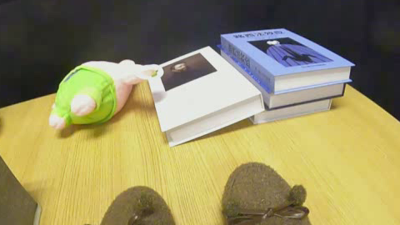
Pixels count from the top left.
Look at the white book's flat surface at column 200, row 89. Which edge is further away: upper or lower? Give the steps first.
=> Normal (right, down, forward): (-0.31, -0.75, -0.58)
Result: upper
